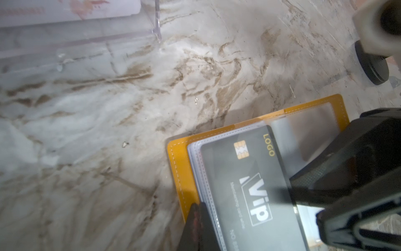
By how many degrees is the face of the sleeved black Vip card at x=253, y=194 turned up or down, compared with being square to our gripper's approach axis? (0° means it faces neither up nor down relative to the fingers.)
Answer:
up by 34 degrees
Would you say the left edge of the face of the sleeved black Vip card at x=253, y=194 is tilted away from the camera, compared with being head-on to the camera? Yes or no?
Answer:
no
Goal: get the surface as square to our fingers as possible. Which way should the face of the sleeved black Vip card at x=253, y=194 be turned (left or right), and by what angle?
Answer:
turn it left by 6 degrees
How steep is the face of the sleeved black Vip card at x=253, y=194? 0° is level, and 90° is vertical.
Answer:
19 degrees
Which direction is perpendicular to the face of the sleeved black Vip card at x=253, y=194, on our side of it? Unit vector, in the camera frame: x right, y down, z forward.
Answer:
x=0.12, y=-0.17, z=-0.98
